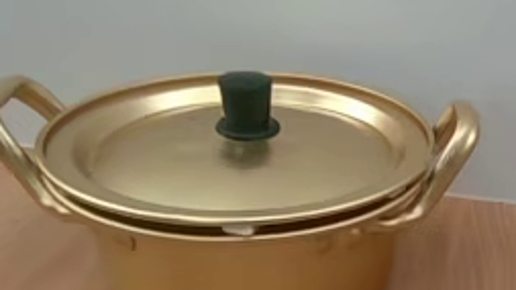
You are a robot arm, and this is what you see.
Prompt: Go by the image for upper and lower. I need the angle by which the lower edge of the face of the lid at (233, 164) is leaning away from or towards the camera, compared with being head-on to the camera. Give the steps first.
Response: Normal (right, down, forward): x=-0.06, y=-0.92, z=-0.40
Result: Towards the camera by 65°.

